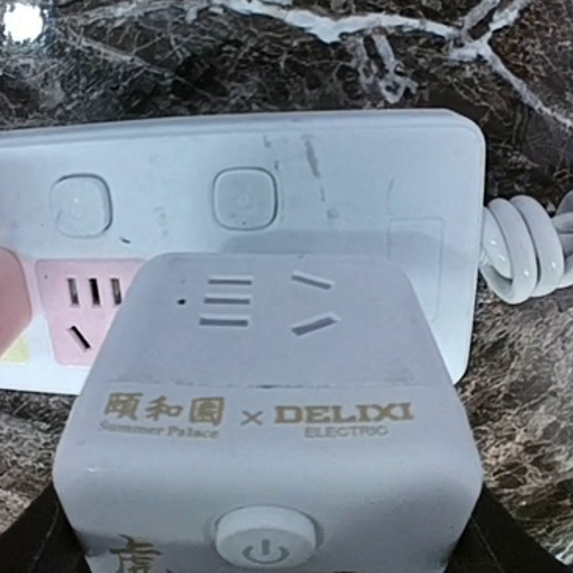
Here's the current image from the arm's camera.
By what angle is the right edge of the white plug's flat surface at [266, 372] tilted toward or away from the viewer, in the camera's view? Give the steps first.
Normal (right, down, forward): (0.03, -0.88, -0.47)
Result: 1° away
